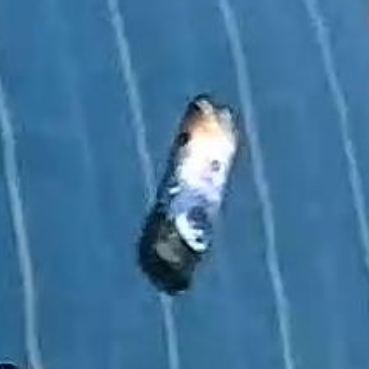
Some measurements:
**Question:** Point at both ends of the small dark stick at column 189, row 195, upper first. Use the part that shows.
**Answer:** column 217, row 100 and column 157, row 288

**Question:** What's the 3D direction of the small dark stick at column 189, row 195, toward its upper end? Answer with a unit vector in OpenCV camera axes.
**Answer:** x=0.30, y=-0.76, z=0.57

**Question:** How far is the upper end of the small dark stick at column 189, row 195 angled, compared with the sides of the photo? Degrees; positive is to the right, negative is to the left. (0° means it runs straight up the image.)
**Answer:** 18

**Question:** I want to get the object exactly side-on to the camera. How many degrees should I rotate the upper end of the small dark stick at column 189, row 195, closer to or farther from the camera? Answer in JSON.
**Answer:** {"turn": "closer", "degrees": 35}

